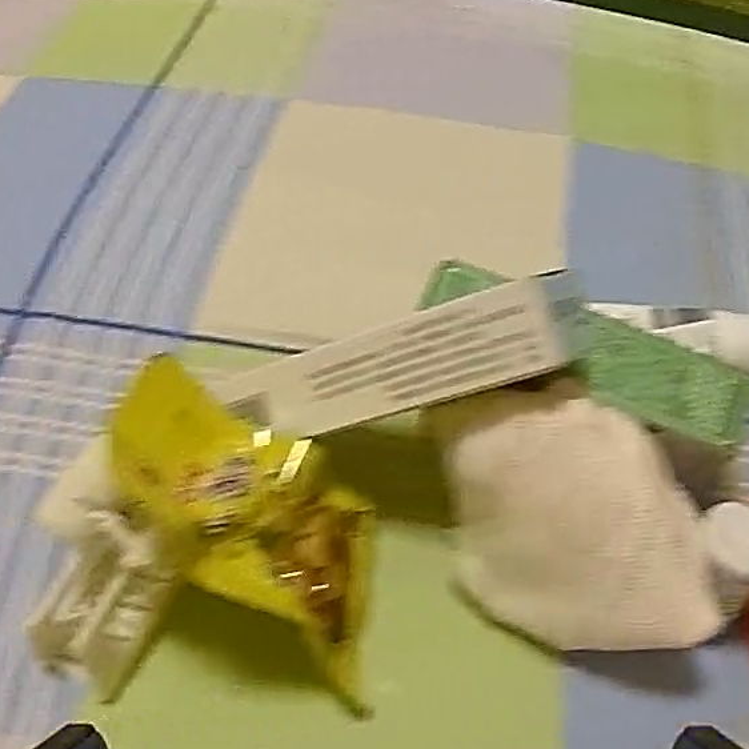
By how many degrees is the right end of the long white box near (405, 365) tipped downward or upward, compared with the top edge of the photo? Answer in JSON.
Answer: {"direction": "up", "degrees": 18}
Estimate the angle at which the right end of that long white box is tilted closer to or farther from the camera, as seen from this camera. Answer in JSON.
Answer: {"direction": "closer", "degrees": 15}
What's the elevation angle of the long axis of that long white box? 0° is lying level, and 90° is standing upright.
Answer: 28°.
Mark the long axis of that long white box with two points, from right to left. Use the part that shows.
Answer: (588, 308) and (223, 425)
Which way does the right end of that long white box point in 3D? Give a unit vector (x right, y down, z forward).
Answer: x=0.91, y=-0.30, z=-0.28
